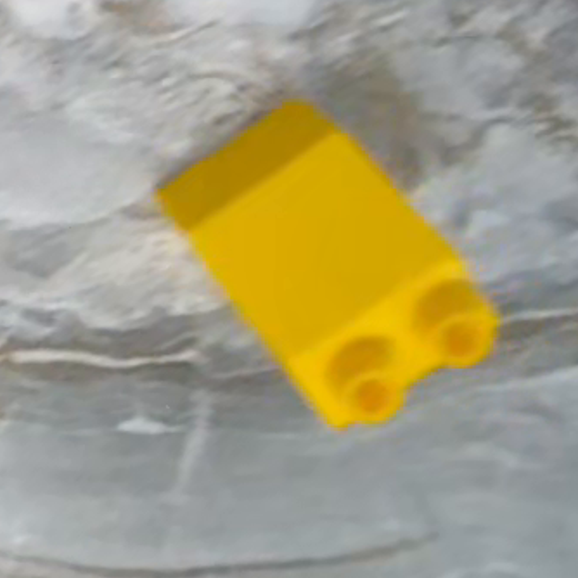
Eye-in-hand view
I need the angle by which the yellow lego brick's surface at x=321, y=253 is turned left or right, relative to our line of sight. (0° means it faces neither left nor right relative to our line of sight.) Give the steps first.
Normal (right, down, forward): (0.09, -0.10, -0.99)
Result: 6 degrees right
